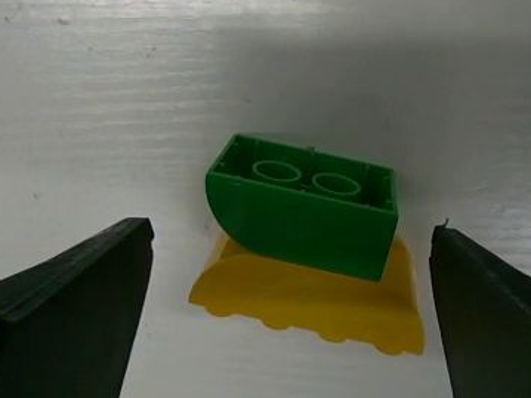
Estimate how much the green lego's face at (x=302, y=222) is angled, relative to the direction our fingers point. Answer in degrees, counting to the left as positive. 5
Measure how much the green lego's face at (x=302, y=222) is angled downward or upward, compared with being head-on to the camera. down by 25 deg
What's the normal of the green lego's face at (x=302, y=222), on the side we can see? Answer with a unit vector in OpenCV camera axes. (-0.16, 0.38, -0.91)
